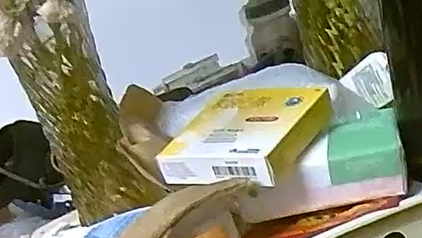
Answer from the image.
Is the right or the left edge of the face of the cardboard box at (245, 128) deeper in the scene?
The left edge.

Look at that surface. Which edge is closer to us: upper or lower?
The lower edge.

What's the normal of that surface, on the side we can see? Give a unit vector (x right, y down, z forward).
x=-0.34, y=-0.84, z=-0.43

